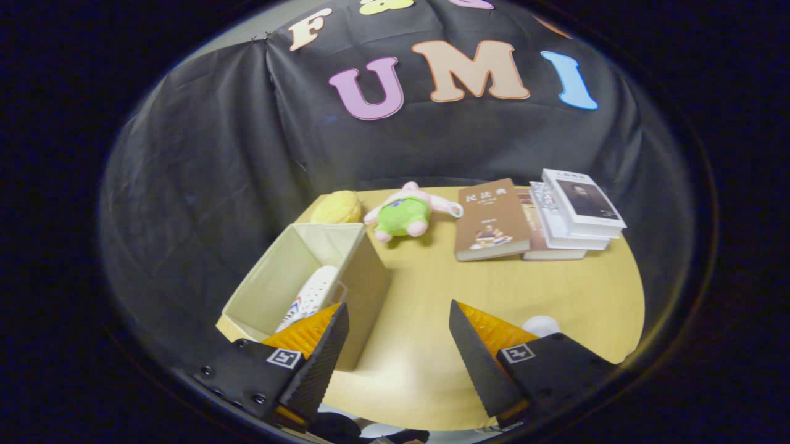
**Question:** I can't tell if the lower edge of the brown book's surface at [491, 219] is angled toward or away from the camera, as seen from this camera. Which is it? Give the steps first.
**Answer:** Normal (right, down, forward): (-0.46, -0.74, -0.50)
Result: toward

